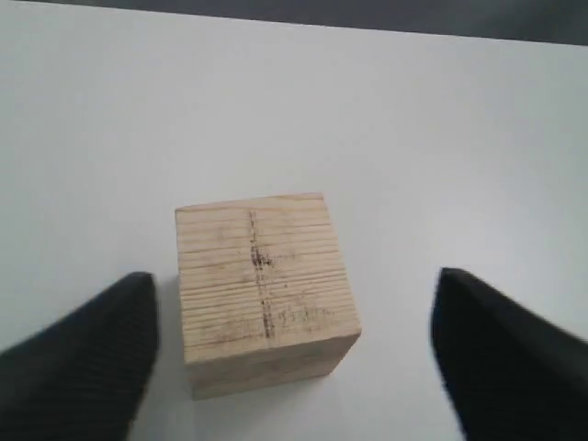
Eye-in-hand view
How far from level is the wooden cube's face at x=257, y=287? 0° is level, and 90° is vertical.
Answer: 2°
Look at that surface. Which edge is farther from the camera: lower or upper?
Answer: upper
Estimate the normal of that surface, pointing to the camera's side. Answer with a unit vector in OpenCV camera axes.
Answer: (0.12, -0.52, -0.84)
